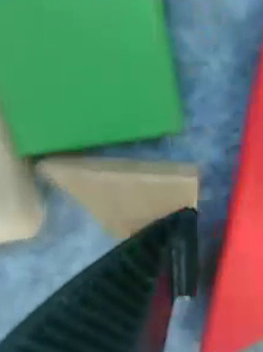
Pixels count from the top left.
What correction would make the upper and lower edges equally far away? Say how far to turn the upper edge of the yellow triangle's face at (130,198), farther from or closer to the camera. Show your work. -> Normal (right, down, forward): (-0.13, 0.64, -0.76)
Result: turn it farther from the camera by 42°
